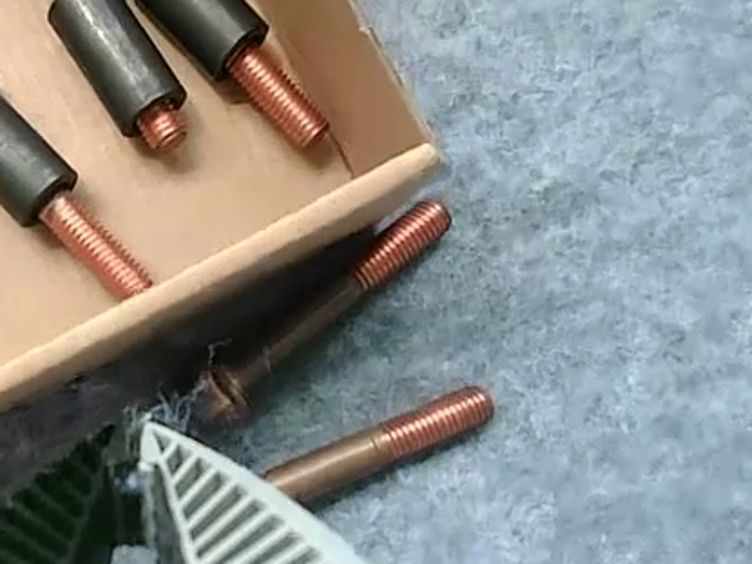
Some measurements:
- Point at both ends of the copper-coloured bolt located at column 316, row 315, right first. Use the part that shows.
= column 447, row 210 and column 193, row 414
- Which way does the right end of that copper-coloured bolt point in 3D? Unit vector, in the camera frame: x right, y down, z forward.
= x=0.73, y=-0.60, z=0.33
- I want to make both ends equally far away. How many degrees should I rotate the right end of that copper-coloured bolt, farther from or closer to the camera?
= Turn it 15 deg closer to the camera.
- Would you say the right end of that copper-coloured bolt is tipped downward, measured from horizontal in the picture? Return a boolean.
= False
